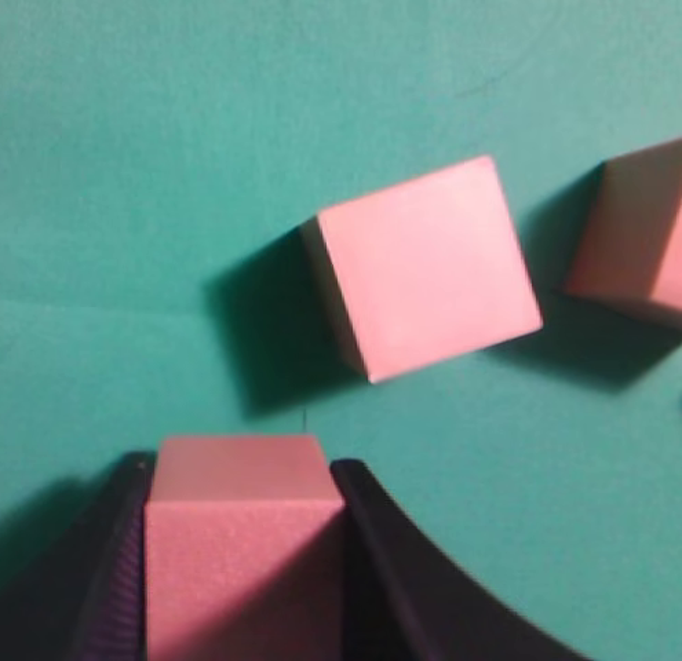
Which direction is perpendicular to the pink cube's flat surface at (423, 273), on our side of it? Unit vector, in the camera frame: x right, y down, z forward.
x=0.13, y=0.10, z=-0.99

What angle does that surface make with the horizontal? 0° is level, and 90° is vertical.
2°

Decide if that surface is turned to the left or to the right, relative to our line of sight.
right

